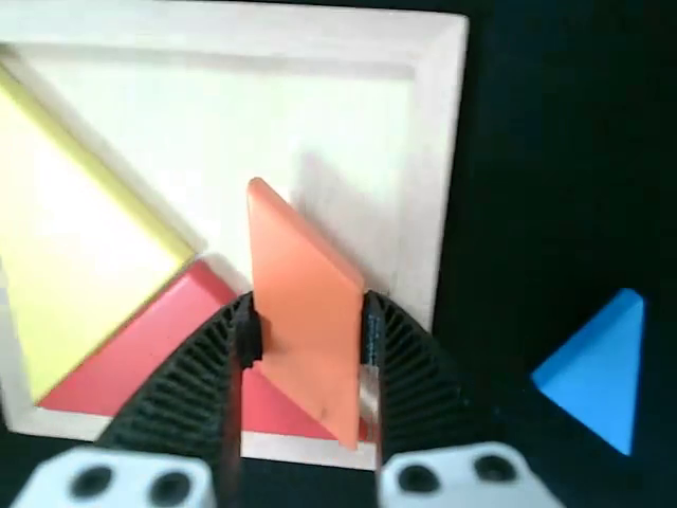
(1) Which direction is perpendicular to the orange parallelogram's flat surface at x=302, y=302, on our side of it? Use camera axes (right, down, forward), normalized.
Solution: [-0.15, 0.43, -0.89]
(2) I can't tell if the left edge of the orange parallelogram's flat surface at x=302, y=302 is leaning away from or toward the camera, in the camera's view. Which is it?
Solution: away
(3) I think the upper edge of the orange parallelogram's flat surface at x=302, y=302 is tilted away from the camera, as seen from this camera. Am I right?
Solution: nope
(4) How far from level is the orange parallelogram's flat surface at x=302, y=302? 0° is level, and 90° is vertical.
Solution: 6°
